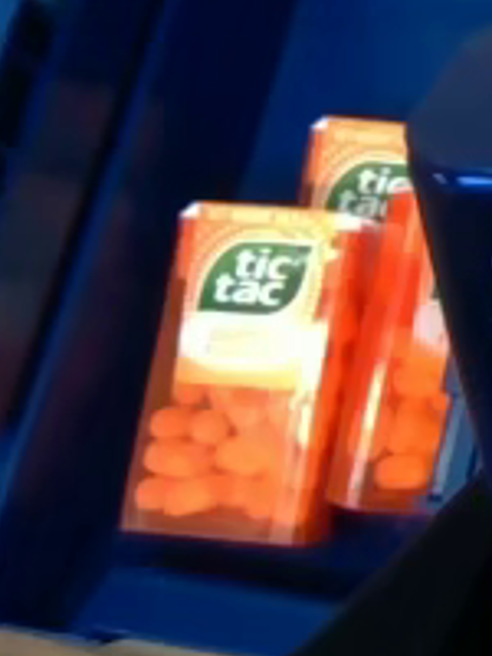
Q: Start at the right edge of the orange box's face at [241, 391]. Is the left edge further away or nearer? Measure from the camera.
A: further away
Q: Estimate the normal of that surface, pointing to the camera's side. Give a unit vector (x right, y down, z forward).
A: (-0.46, -0.07, -0.89)
